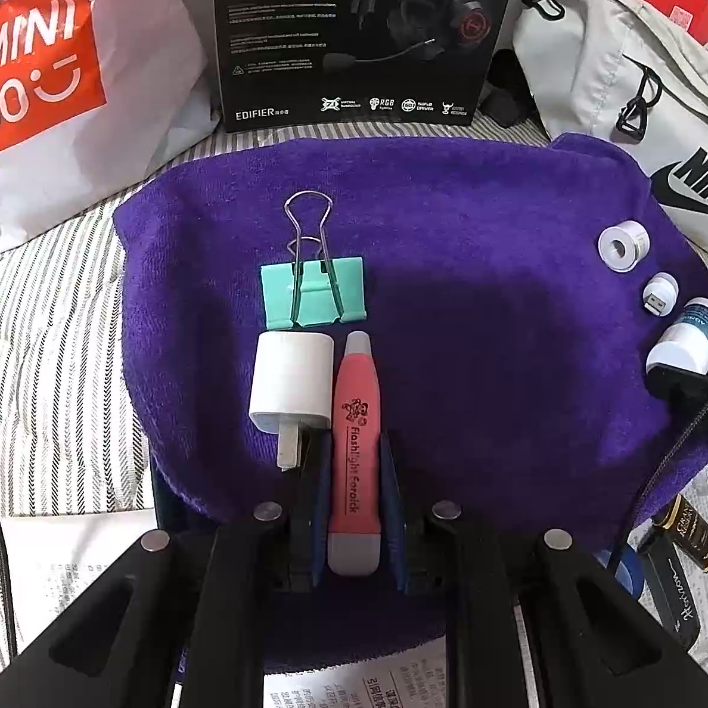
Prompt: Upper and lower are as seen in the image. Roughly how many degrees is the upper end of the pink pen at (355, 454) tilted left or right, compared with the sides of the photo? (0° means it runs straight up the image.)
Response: 0 degrees

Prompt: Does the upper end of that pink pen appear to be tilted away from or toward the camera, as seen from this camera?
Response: away from the camera

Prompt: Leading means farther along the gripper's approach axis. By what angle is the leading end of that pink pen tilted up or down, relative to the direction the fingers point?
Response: 45 degrees up

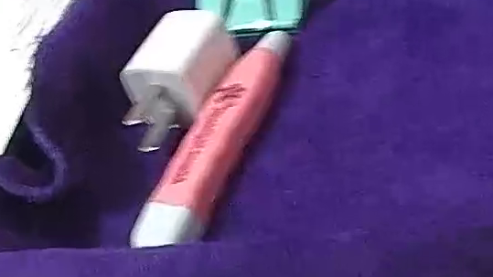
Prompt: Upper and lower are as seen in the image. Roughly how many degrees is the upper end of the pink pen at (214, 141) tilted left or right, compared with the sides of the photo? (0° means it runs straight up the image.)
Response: 30 degrees right

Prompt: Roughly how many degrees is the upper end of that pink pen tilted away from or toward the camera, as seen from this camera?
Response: 33 degrees away from the camera

